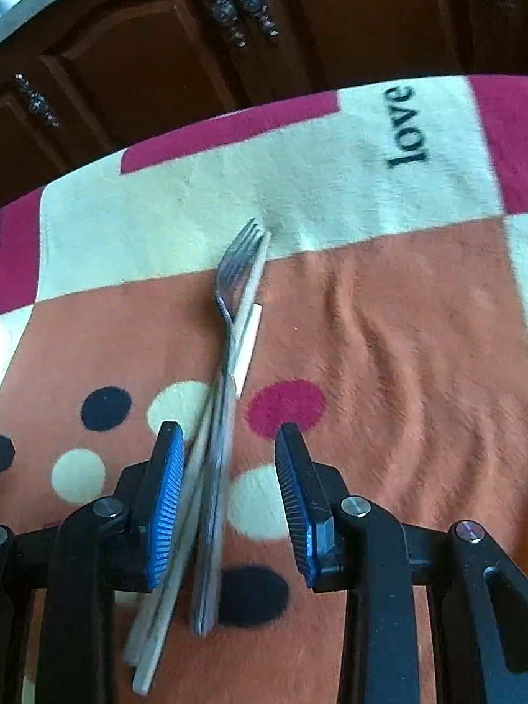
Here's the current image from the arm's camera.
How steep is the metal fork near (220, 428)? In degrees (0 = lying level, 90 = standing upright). 1 deg.
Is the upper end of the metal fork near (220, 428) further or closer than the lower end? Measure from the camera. Further.
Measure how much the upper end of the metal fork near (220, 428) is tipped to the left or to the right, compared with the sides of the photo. 4 deg right.
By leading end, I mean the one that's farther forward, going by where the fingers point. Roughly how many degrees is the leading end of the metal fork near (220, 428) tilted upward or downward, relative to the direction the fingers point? 45 deg up.
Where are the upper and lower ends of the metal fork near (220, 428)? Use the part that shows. (235, 217) and (204, 635)
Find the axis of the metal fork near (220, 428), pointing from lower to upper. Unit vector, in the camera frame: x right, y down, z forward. x=0.02, y=-0.88, z=0.48
